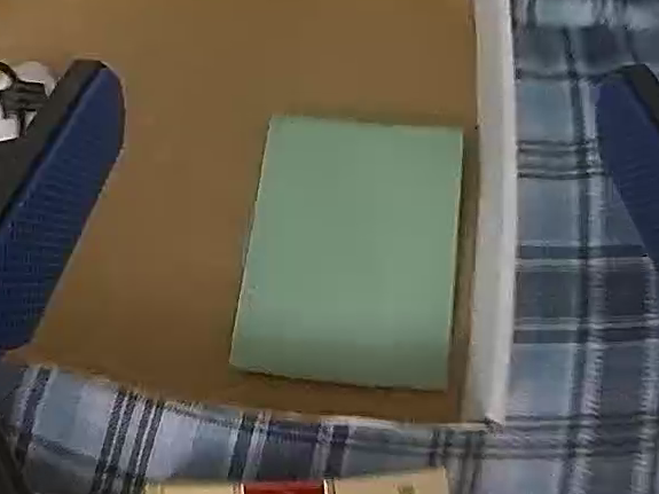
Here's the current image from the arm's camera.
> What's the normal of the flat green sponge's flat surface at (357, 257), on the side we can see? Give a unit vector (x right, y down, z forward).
(-0.05, -0.20, -0.98)
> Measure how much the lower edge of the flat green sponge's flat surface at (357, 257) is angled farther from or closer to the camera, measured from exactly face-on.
11° closer
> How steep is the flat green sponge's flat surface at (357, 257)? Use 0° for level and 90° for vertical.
2°
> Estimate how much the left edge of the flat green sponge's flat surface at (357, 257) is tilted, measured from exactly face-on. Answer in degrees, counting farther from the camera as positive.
1
